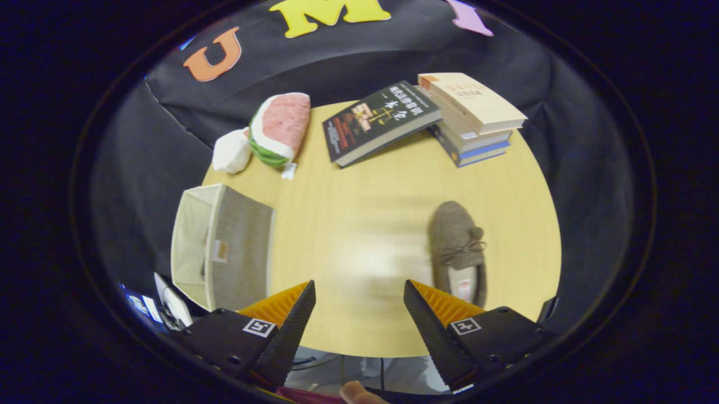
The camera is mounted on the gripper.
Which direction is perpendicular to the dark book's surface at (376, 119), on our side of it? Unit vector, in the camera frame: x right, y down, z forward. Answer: [-0.49, -0.21, -0.85]
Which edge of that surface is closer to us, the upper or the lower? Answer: lower
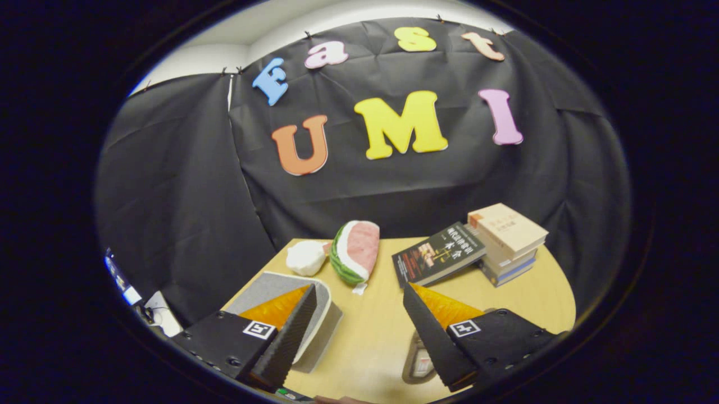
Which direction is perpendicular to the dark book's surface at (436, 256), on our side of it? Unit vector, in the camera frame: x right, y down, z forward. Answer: [-0.52, -0.79, -0.33]
